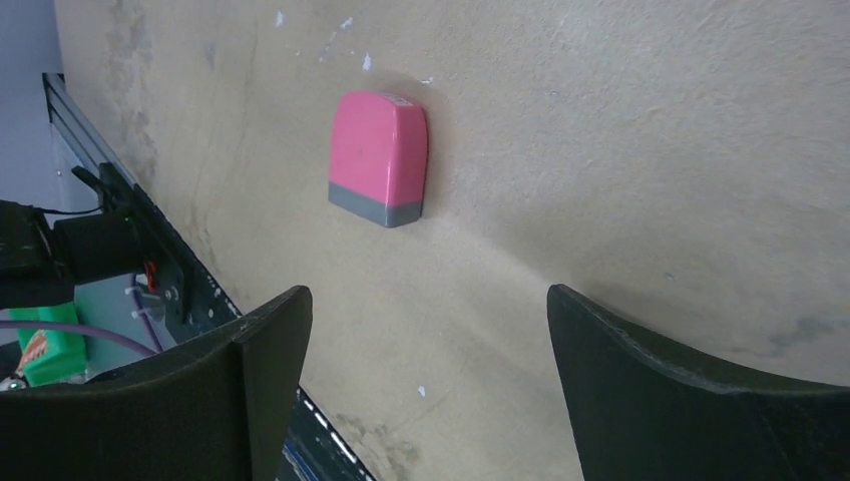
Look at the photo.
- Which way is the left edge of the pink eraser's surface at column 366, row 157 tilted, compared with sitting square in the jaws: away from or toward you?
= away
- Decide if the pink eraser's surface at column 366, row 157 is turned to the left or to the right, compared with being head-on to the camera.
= left
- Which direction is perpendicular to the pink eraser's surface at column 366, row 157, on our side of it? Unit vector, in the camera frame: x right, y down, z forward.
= x=-0.64, y=0.18, z=-0.75
